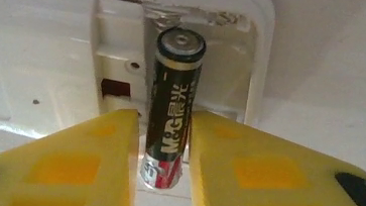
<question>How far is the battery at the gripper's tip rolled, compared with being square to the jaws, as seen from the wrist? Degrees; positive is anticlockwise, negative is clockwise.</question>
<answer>-5</answer>
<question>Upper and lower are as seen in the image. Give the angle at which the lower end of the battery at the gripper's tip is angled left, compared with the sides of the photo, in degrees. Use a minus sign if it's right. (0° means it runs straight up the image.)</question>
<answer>8</answer>
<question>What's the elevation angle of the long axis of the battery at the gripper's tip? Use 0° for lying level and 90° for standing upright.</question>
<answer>3 degrees.</answer>
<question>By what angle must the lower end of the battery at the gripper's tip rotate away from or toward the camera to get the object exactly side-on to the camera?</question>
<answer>Turn it 46 degrees toward the camera.</answer>
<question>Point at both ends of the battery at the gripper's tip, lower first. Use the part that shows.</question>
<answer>(158, 189) and (182, 28)</answer>
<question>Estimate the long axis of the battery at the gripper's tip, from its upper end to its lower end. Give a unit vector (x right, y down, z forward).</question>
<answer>[-0.13, 0.72, 0.69]</answer>
